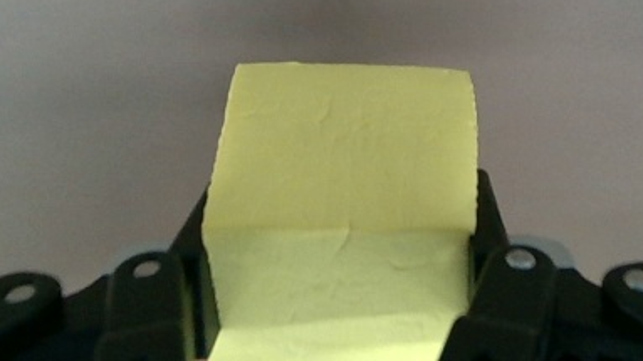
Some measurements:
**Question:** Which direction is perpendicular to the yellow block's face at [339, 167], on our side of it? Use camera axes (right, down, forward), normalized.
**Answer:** (-0.06, -0.47, -0.88)

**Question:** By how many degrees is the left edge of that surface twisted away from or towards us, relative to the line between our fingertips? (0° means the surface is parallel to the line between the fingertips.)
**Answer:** Towards by 1 degree

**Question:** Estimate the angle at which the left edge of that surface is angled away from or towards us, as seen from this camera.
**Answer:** Away by 3 degrees

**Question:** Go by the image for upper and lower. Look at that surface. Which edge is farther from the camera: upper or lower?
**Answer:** Upper

